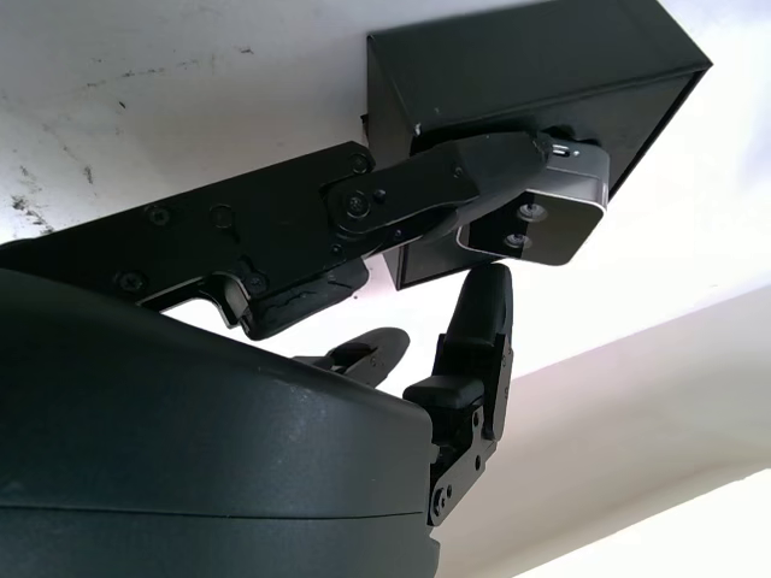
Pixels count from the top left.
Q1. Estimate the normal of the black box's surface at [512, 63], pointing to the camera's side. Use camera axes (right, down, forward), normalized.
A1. x=0.01, y=-0.47, z=-0.88

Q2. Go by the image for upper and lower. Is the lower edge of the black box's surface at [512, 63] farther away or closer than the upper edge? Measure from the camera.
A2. closer

